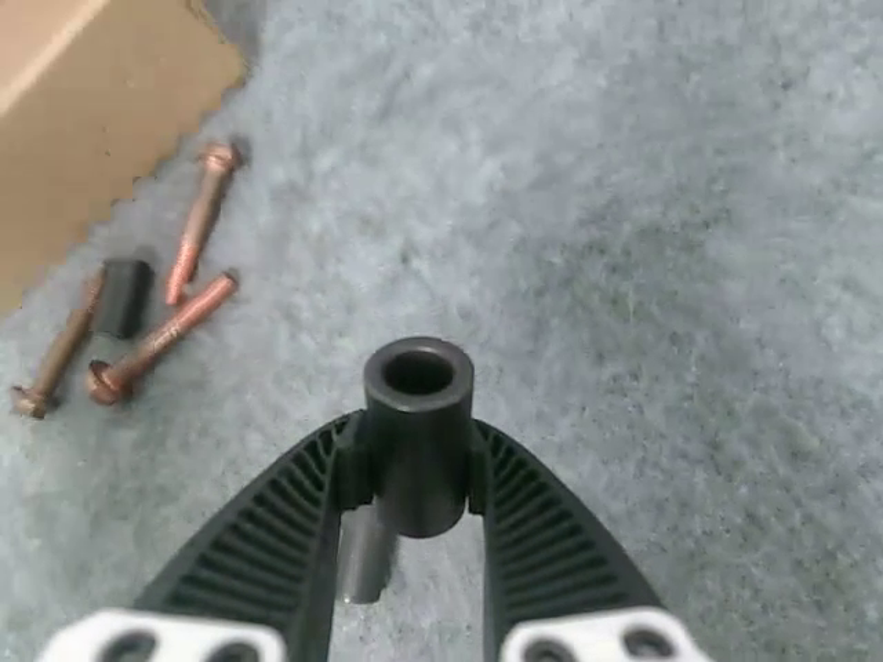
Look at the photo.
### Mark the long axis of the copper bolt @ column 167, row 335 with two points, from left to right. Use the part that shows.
column 93, row 399 and column 235, row 276

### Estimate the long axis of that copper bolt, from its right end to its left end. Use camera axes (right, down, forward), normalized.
x=-0.76, y=0.65, z=0.04

